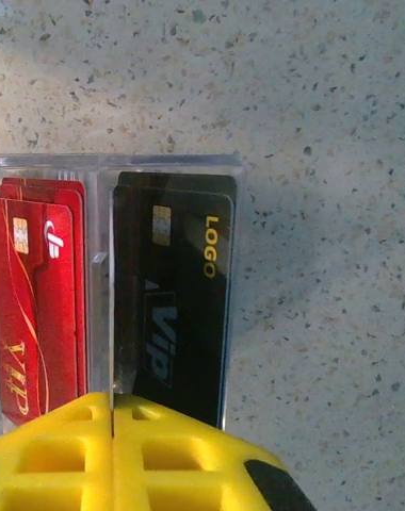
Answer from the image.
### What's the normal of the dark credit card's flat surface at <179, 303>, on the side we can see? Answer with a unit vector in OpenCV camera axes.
(-0.62, 0.14, -0.77)

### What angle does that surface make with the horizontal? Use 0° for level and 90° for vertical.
51 deg

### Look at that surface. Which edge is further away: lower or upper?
the lower edge

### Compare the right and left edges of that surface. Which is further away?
the left edge

